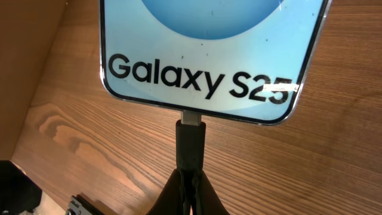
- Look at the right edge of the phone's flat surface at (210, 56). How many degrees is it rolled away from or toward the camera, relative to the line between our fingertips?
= Toward by 8 degrees
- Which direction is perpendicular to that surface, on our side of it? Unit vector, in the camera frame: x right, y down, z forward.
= x=-0.13, y=0.31, z=-0.94
